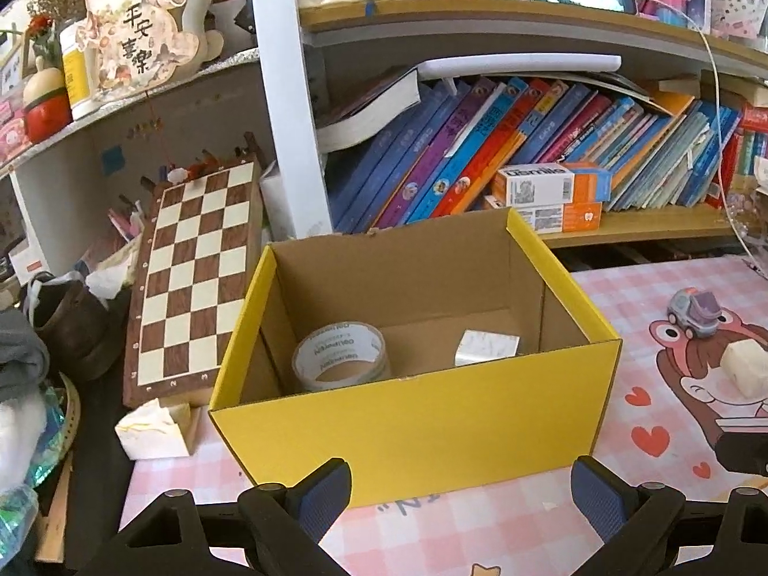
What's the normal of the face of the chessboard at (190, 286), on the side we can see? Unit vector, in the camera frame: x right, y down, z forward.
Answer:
(-0.09, -0.49, -0.87)
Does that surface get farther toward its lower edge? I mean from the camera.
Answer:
no
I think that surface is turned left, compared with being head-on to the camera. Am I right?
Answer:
yes
